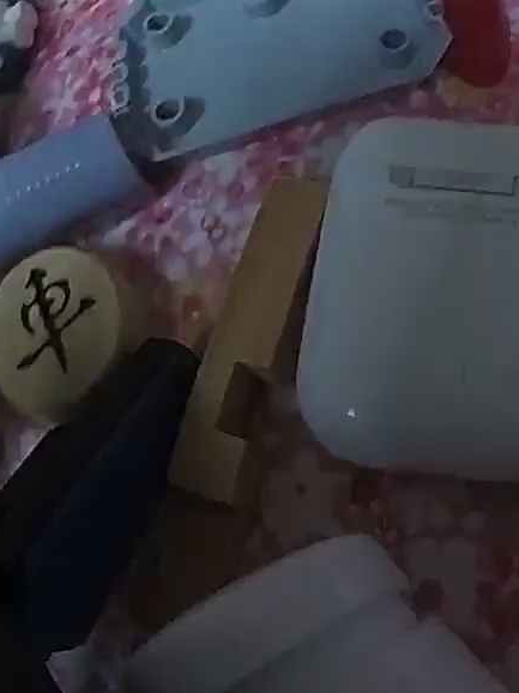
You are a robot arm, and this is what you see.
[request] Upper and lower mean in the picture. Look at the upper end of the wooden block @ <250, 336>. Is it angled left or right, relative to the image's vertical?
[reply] Right.
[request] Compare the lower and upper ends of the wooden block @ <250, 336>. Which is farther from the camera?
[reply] Upper.
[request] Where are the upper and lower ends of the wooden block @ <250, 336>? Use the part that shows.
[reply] <305, 176> and <202, 497>
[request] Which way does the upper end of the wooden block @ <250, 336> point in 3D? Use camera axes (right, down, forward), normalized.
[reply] [0.31, -0.93, 0.19]
